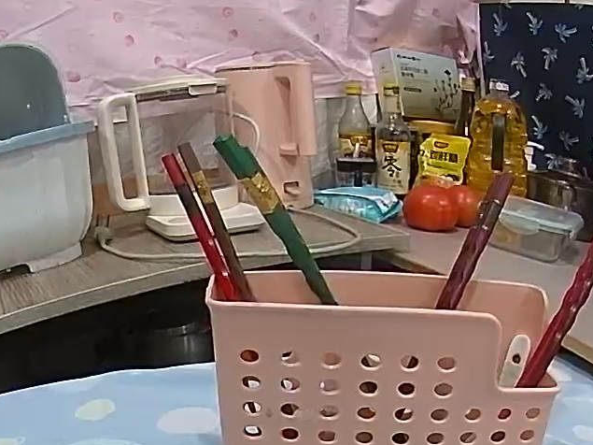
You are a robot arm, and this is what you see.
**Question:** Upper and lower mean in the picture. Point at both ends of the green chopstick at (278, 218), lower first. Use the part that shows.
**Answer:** (331, 307) and (222, 133)

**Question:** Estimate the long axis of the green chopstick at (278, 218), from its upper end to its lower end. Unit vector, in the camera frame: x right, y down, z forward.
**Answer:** x=0.43, y=0.78, z=0.46

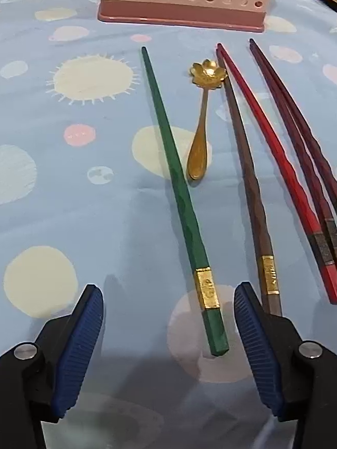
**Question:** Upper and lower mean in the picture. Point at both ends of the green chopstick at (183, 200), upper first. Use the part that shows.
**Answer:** (142, 47) and (221, 355)

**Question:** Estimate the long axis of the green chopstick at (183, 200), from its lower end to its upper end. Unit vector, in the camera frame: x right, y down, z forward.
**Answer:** x=-0.18, y=-0.85, z=0.49

